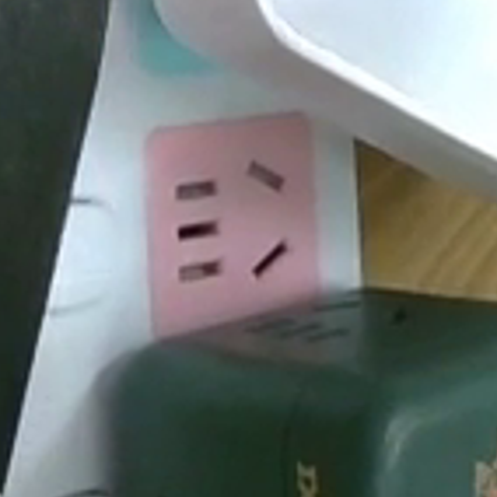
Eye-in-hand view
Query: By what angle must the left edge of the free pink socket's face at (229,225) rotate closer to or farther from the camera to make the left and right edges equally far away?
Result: Turn it 39 degrees farther from the camera.
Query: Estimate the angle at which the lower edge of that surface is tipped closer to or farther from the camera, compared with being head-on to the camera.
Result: 4 degrees farther.
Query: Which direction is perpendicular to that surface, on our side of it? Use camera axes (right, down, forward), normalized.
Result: x=0.64, y=0.06, z=-0.77
